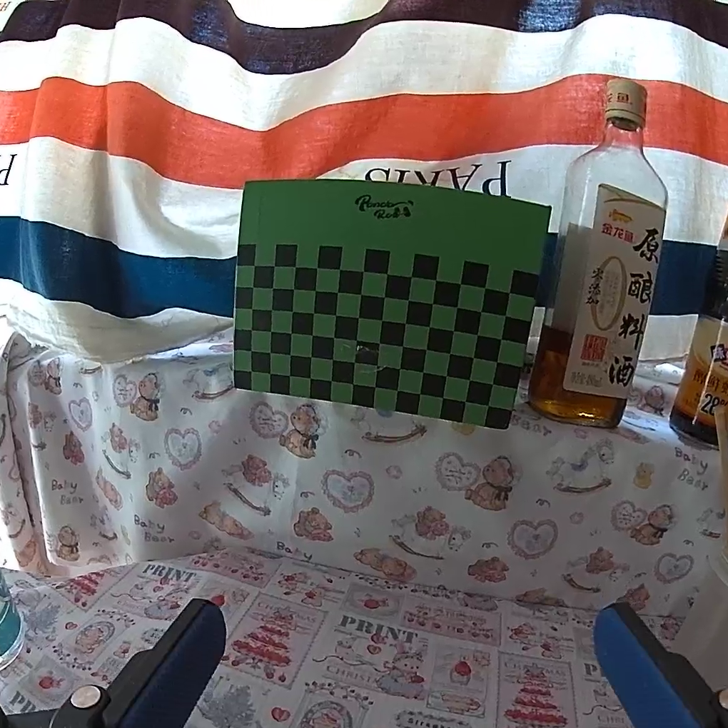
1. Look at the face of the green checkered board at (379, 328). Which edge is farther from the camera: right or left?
left
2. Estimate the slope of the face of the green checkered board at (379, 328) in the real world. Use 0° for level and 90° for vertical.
86 deg
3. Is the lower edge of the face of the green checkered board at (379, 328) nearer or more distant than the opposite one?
more distant
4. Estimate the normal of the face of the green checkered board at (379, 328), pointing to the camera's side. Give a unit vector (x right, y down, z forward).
(-0.22, 0.25, -0.94)
